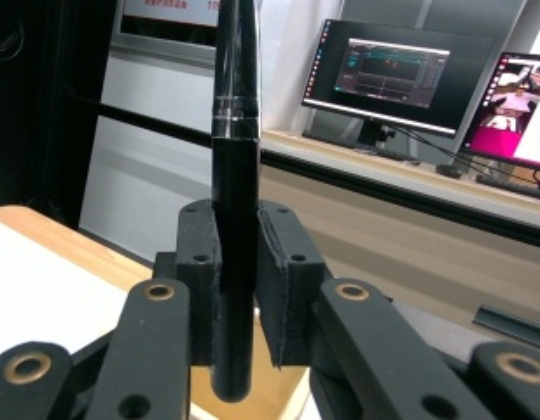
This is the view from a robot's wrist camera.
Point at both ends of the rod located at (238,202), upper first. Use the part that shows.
(239,0) and (236,401)
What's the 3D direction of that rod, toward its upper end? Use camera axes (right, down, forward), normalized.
(0.02, -0.99, -0.14)
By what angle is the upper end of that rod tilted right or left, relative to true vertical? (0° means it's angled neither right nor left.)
14° left
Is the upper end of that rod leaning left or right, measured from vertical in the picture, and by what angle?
1° right
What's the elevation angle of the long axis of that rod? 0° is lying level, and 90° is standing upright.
75°
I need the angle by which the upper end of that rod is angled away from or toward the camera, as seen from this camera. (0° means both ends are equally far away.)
9° toward the camera
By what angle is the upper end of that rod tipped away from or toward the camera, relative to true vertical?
7° away from the camera
